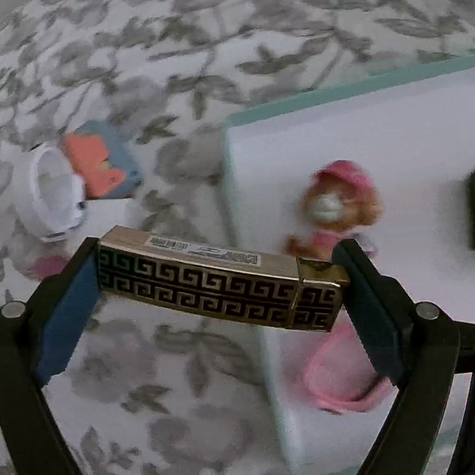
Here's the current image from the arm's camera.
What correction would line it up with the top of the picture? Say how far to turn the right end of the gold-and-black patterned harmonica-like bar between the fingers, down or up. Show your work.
Ends: right (346, 301); left (96, 253)
Result: Turn it up by 11°.
